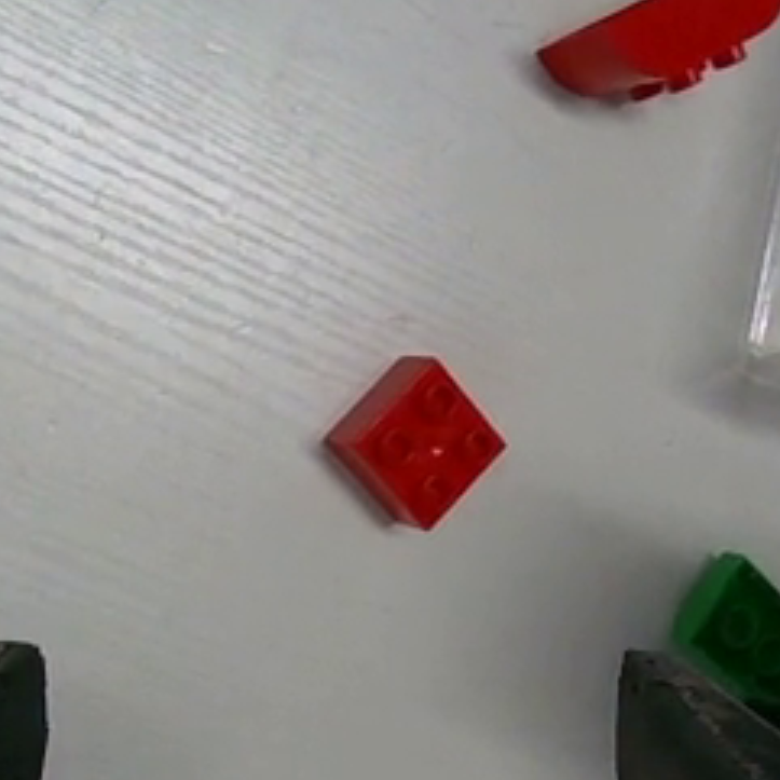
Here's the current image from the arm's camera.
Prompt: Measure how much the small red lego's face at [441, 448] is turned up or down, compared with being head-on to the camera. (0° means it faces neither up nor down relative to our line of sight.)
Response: Down by 7 degrees.

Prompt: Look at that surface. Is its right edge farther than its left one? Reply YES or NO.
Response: YES

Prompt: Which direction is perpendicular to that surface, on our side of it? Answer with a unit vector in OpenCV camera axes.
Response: x=0.38, y=0.07, z=-0.92

